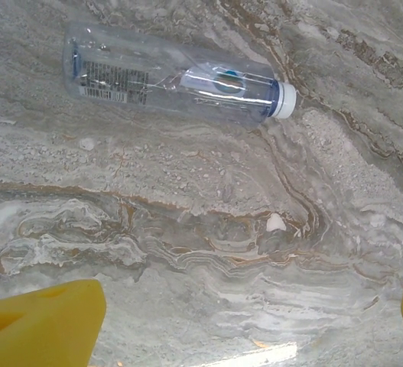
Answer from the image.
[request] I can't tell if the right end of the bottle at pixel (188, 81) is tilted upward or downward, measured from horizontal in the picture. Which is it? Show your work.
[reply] Ends: right (294, 106); left (63, 53)
Result: down
